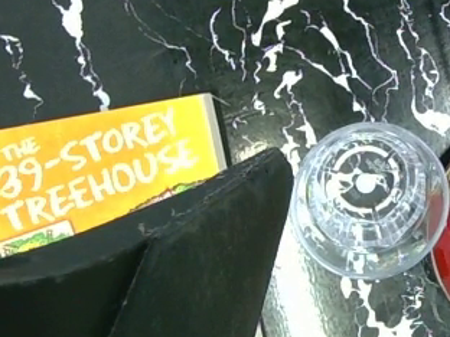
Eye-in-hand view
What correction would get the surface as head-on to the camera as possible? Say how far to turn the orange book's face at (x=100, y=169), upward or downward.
Turn it up by 8 degrees.

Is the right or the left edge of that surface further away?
Left.

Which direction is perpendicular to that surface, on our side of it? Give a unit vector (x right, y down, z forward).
(-0.22, 0.13, -0.97)

